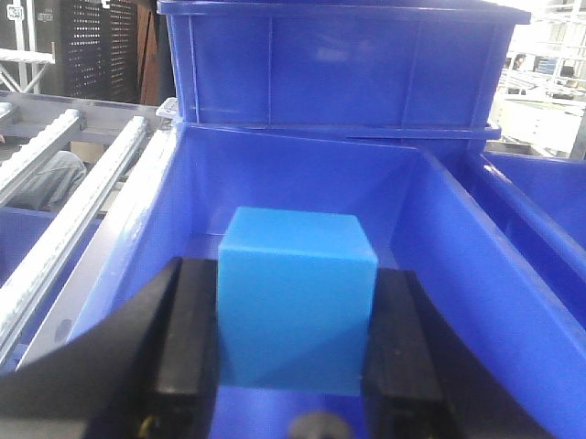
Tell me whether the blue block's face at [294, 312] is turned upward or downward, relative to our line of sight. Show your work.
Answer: Normal (right, down, forward): [-0.03, 0.39, -0.92]
Result: Downward.
